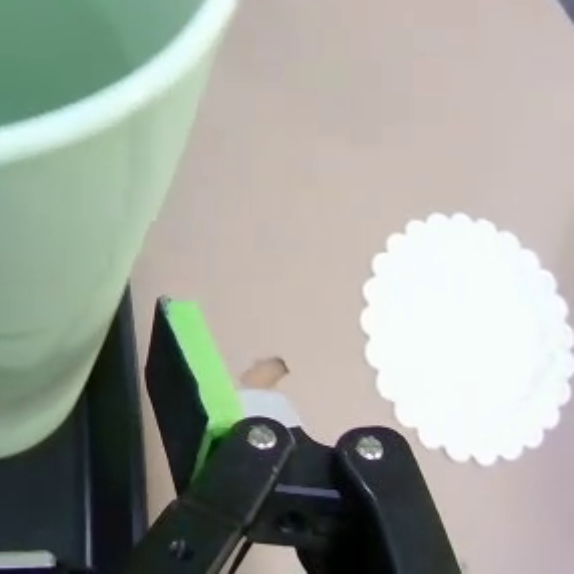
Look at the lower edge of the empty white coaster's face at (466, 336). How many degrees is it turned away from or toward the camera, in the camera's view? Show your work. Normal (right, down, forward): (0.29, -0.46, -0.84)
Result: toward by 27°
